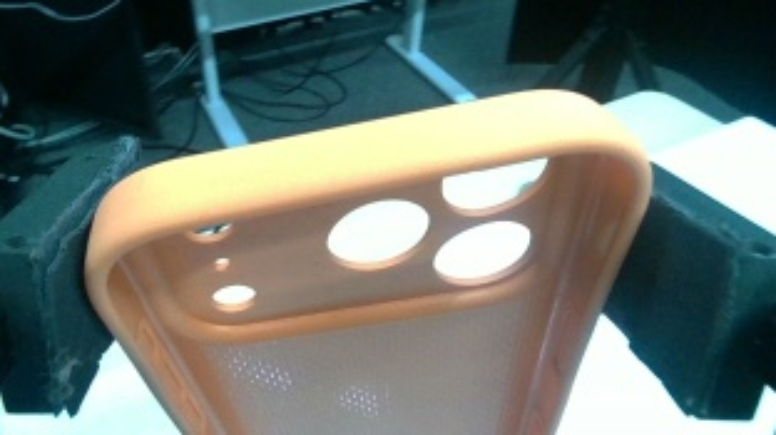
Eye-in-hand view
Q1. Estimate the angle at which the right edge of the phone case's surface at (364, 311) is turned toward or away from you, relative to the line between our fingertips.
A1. 3 deg away

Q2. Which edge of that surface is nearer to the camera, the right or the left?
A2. Left

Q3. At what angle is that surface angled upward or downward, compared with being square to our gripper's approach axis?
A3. 18 deg down

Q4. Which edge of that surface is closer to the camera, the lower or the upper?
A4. Upper

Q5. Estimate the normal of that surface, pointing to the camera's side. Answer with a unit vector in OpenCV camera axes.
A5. [0.17, 0.70, -0.70]

